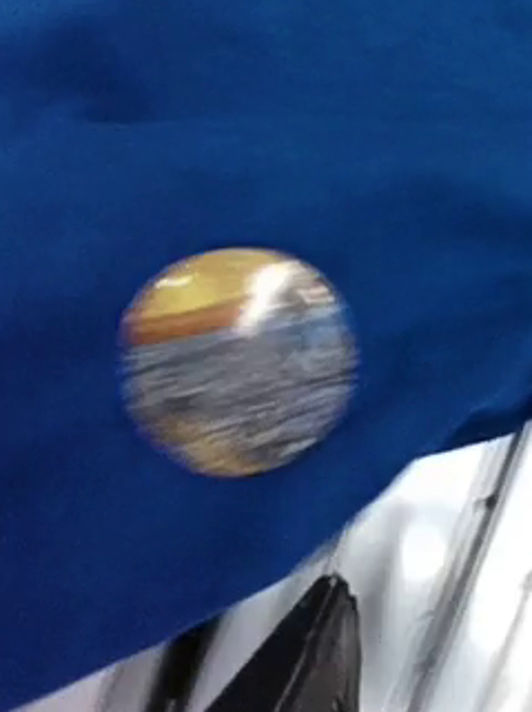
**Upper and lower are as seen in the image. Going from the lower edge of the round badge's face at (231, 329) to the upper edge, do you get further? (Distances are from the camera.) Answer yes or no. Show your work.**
Normal (right, down, forward): [-0.23, -0.13, -0.96]
Result: Yes

